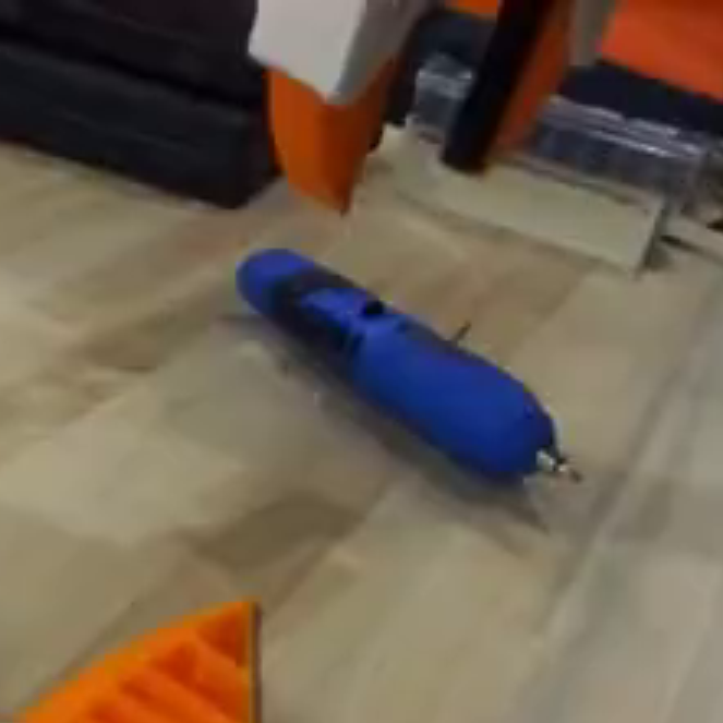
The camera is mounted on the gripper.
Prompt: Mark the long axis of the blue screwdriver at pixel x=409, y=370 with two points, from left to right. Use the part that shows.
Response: x=243, y=261 and x=574, y=479

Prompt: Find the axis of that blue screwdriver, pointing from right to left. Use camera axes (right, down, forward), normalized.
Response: [-0.66, -0.44, 0.61]

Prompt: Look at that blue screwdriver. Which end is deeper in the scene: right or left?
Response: The left end.

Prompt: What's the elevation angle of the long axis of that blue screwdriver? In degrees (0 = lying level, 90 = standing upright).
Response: 1°.

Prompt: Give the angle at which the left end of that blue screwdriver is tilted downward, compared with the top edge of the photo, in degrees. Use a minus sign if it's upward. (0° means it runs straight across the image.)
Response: -33

